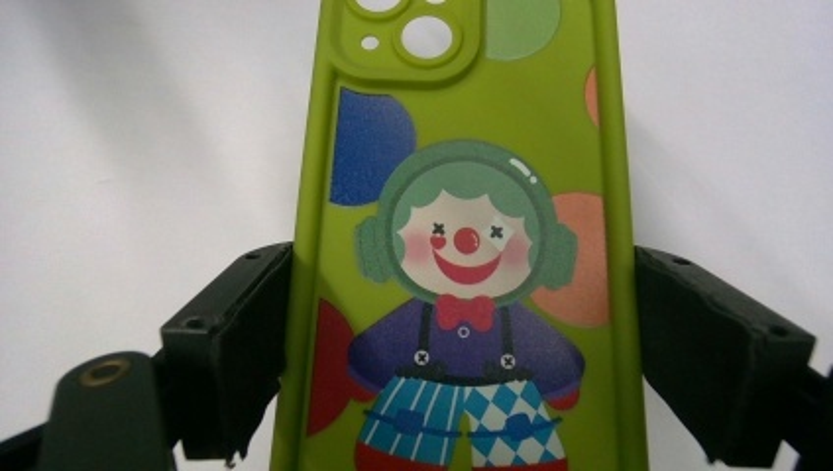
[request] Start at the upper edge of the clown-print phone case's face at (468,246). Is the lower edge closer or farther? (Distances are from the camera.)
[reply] closer
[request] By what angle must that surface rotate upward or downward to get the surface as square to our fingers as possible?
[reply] turn it 29 deg down
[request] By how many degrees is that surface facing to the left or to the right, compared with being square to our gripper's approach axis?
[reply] 1 deg left
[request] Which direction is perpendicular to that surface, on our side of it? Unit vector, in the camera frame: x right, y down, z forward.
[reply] [-0.01, -0.19, -0.98]
